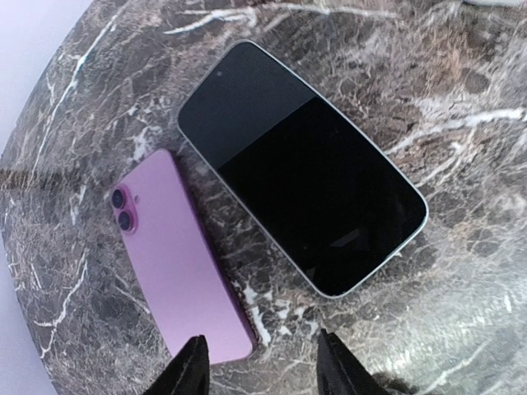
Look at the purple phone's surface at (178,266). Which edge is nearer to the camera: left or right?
right

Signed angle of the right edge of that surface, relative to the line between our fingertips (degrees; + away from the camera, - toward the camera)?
-22

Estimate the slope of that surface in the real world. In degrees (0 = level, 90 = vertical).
1 deg

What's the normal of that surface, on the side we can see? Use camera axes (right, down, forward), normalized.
x=-0.37, y=-0.01, z=-0.93

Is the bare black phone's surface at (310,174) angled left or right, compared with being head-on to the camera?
left

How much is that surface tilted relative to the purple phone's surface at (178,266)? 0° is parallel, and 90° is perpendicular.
2 deg

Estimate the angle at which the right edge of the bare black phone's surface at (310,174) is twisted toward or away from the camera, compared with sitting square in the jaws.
21 deg toward

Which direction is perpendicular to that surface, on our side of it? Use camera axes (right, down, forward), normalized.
x=-0.34, y=-0.01, z=-0.94

